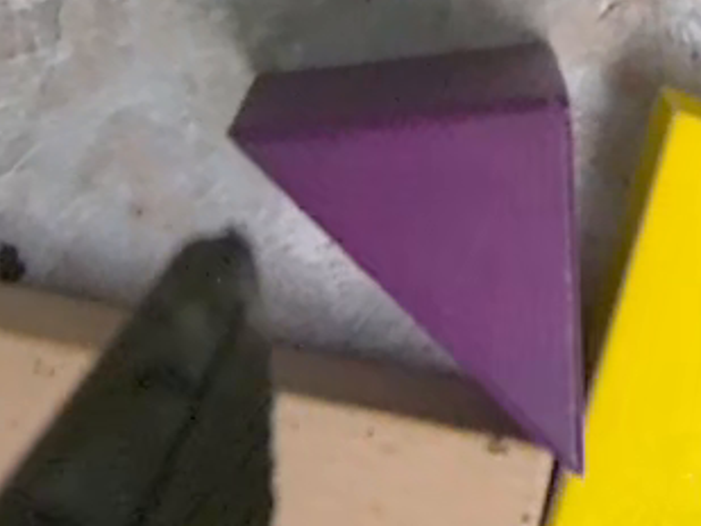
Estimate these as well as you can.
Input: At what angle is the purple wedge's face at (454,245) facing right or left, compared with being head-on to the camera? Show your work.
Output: Normal (right, down, forward): [-0.06, 0.35, -0.93]
Result: 0°
